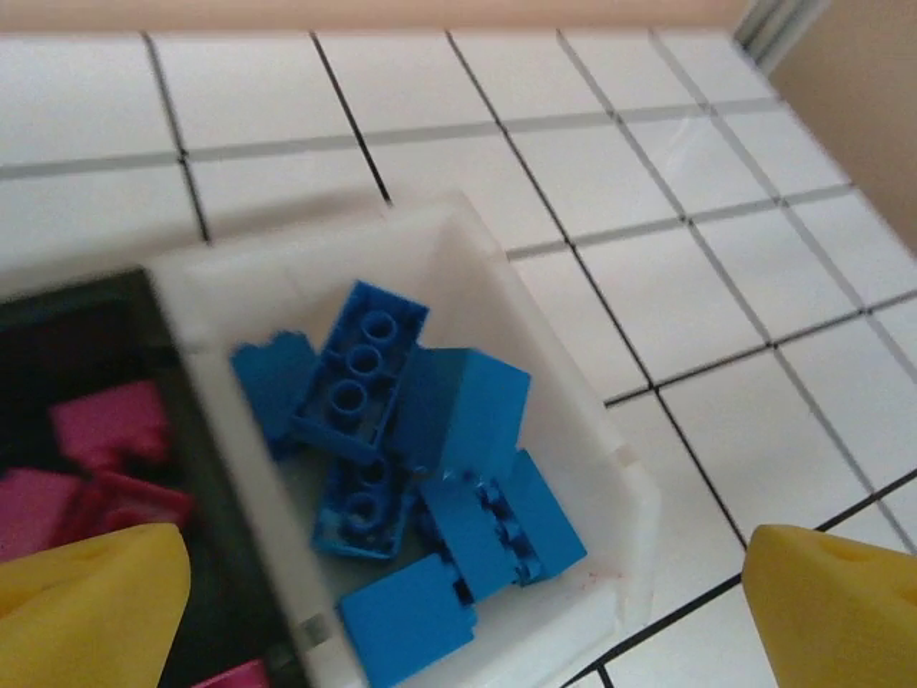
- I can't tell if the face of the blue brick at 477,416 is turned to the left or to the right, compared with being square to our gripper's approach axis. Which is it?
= right
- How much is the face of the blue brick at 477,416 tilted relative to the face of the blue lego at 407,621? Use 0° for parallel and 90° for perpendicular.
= 31°
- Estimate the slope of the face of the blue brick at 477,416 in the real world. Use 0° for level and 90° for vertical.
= 31°
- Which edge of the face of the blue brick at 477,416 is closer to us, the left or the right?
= left
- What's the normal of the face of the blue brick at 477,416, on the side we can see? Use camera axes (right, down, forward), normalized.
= x=0.51, y=0.01, z=-0.86
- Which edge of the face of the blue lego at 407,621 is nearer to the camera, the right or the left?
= left
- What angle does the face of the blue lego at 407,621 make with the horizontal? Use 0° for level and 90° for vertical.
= 1°
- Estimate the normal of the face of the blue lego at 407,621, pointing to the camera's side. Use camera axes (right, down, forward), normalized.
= x=0.28, y=-0.48, z=-0.83
